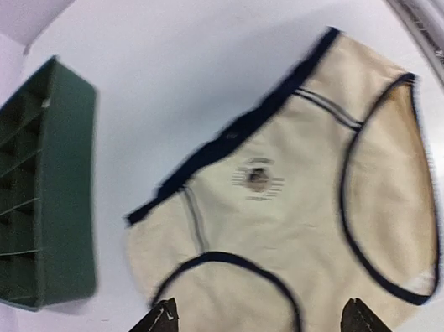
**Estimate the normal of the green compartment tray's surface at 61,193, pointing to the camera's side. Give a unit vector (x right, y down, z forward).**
(0.92, -0.23, -0.31)

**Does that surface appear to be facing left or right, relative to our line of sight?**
right

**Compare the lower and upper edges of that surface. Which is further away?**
the upper edge

